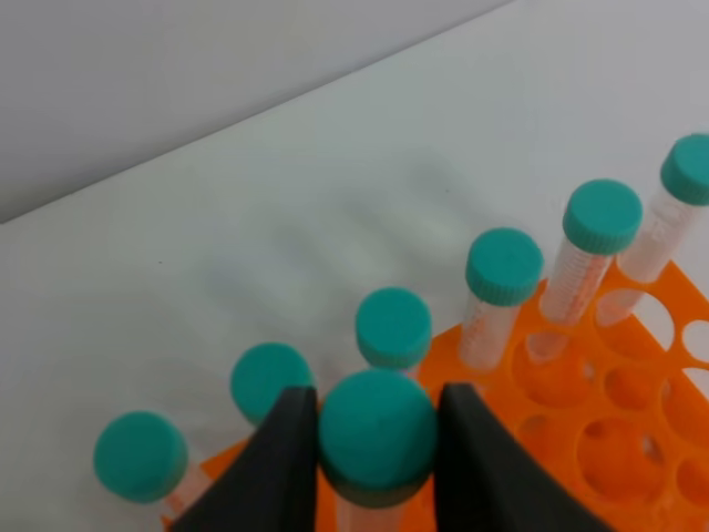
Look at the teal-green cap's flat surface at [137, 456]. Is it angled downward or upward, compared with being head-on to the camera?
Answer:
up
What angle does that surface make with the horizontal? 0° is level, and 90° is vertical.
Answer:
3 degrees
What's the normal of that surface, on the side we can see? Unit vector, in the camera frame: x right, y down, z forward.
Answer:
x=-0.01, y=-0.56, z=-0.83
